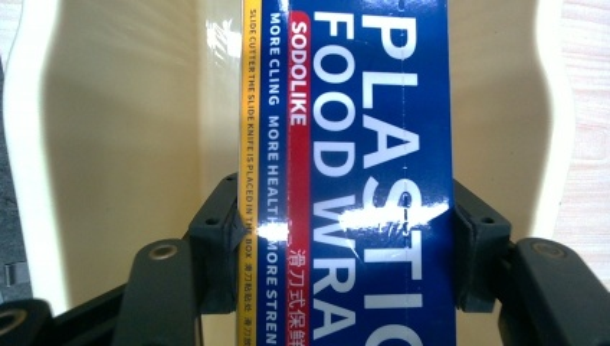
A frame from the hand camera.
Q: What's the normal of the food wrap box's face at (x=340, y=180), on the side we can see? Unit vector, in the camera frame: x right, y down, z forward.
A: x=0.07, y=-0.03, z=-1.00
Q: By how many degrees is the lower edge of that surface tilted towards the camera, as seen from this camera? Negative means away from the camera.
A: 0
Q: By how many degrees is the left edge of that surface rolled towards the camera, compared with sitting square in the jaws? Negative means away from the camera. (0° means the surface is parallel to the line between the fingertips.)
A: 4
